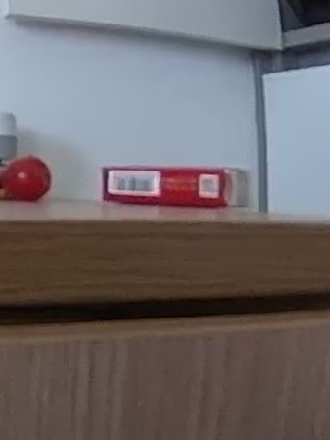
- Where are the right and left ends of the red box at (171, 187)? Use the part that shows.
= (240, 190) and (101, 185)
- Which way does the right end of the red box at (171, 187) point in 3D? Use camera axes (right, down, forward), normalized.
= x=0.91, y=0.04, z=-0.42
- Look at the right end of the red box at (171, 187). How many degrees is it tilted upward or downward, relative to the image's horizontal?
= 2° downward.
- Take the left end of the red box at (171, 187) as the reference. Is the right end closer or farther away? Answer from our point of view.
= Closer.
